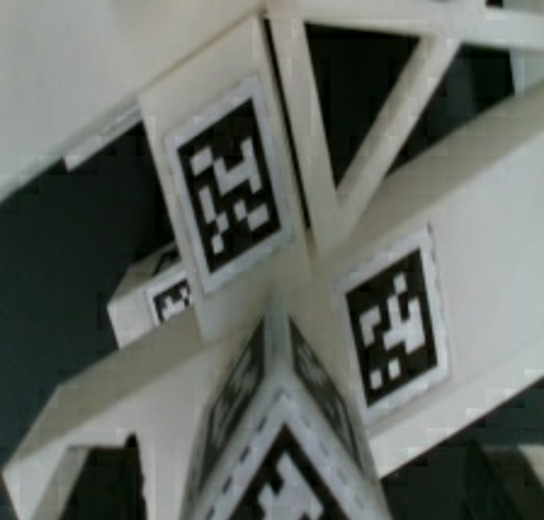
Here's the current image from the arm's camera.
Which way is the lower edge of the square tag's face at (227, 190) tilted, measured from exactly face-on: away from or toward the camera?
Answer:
away
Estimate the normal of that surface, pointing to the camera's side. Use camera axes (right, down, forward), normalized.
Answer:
x=0.01, y=0.30, z=-0.95
